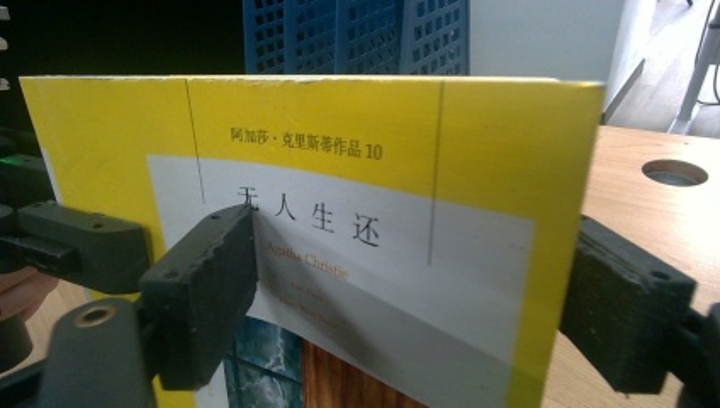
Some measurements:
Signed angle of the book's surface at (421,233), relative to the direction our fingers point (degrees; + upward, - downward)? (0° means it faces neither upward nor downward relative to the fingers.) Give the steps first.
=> Normal (right, down, forward): x=-0.46, y=0.26, z=-0.85
Fingers: x=-0.01, y=-0.31, z=0.95
Result: 1
